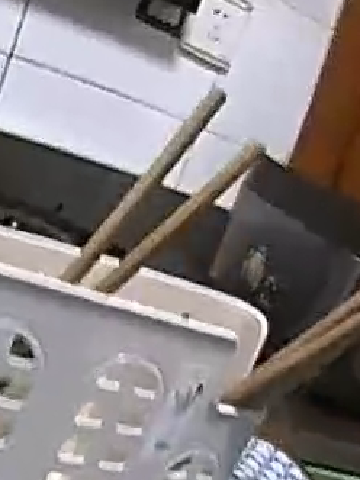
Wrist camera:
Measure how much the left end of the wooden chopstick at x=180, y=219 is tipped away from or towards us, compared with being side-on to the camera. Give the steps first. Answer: Ends: left x=97, y=292; right x=262, y=146
Axis, right to left (right, down, forward): [-0.76, 0.65, -0.03]
Result: 3° towards us.
